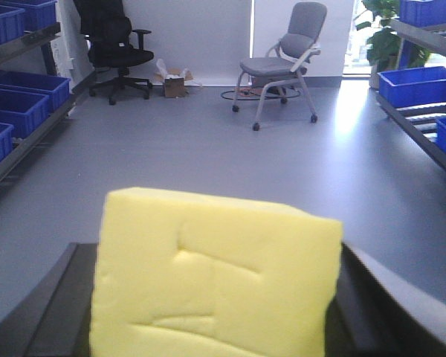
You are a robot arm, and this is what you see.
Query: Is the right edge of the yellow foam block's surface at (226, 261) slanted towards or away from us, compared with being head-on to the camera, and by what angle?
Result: 4 degrees away
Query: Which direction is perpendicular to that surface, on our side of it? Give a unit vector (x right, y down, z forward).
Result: (0.06, -0.05, -1.00)
